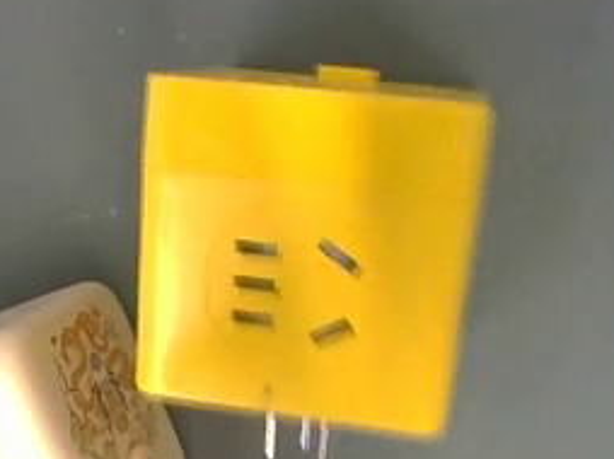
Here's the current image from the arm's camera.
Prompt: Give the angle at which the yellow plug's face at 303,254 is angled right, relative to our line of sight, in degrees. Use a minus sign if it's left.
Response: -11

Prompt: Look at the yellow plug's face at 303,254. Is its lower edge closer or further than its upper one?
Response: further

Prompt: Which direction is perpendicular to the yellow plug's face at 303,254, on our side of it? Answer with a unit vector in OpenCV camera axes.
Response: [-0.18, 0.14, -0.97]

